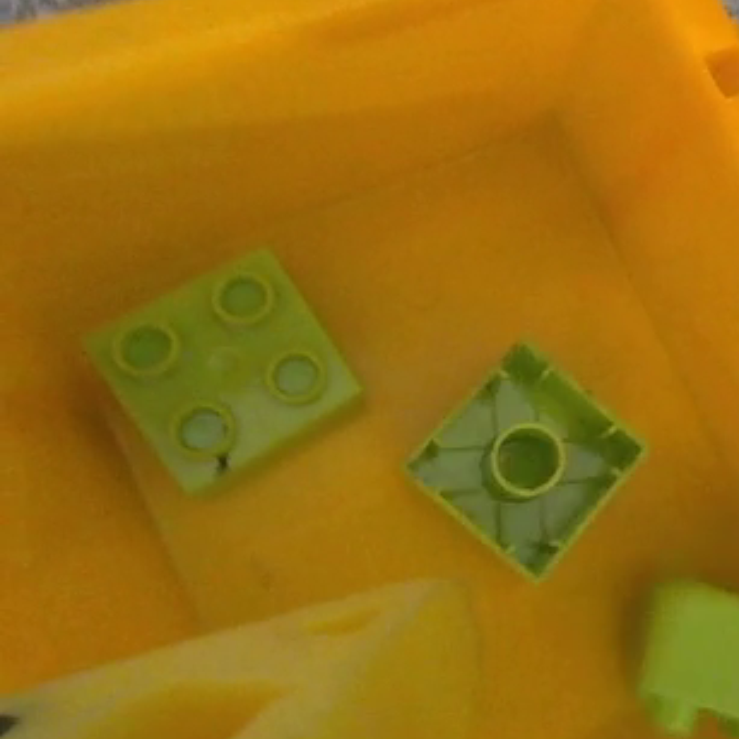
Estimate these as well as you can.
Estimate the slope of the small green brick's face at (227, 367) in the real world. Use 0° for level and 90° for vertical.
4 degrees

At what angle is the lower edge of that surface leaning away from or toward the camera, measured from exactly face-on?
Toward the camera by 6 degrees

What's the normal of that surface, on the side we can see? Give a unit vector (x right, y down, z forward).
(0.02, -0.10, -0.99)

